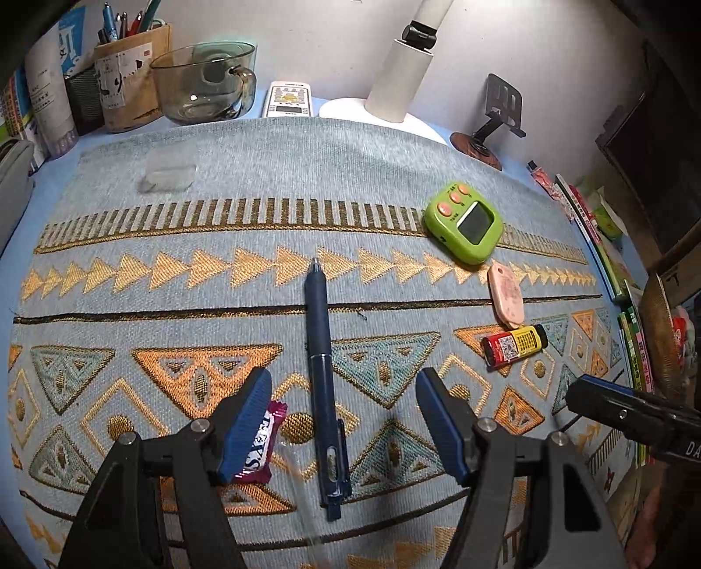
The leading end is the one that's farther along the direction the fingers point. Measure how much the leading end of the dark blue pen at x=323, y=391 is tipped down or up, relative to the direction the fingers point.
up by 51°

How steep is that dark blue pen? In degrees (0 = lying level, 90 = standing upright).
0°

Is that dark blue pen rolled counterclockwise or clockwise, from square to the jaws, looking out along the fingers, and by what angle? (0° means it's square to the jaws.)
counterclockwise by 8°

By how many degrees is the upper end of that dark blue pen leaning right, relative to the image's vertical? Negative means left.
-6

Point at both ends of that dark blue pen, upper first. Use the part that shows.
x=312, y=259 and x=339, y=521

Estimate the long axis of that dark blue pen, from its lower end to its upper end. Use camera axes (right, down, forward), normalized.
(-0.12, -0.89, 0.45)

